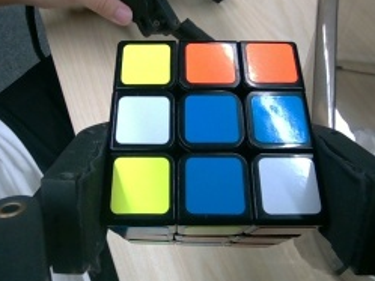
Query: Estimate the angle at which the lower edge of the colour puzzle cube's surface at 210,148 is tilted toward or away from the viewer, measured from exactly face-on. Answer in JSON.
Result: {"direction": "toward", "degrees": 19}
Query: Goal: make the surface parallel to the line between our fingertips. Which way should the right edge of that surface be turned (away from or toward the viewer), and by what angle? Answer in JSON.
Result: {"turn": "none", "degrees": 0}
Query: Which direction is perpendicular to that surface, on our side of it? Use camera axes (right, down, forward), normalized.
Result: (0.03, -0.35, -0.94)
